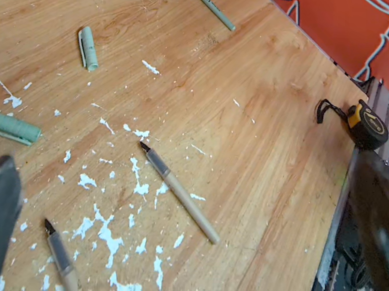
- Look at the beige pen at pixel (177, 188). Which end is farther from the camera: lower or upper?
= lower
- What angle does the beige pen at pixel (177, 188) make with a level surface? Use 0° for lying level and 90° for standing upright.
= 2 degrees
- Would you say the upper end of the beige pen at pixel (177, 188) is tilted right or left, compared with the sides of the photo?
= left
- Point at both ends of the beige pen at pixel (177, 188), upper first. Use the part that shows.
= (141, 141) and (218, 242)
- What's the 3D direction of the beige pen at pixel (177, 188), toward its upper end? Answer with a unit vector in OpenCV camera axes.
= x=-0.68, y=-0.73, z=-0.11
